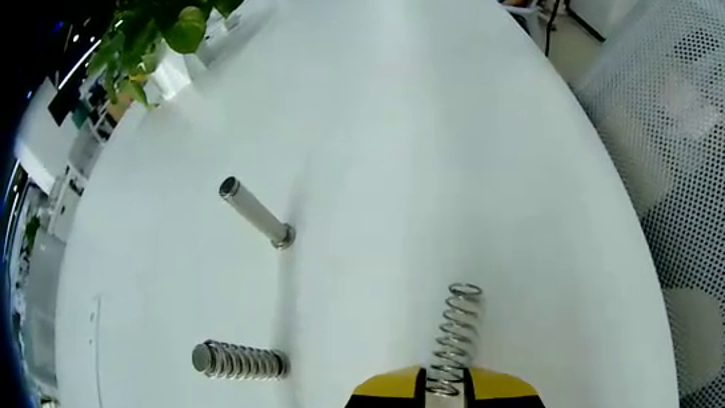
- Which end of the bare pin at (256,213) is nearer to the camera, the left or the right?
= left
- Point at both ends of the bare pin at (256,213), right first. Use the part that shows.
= (291,244) and (222,182)
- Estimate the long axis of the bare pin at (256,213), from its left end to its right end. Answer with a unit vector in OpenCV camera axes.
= x=0.26, y=0.50, z=0.83
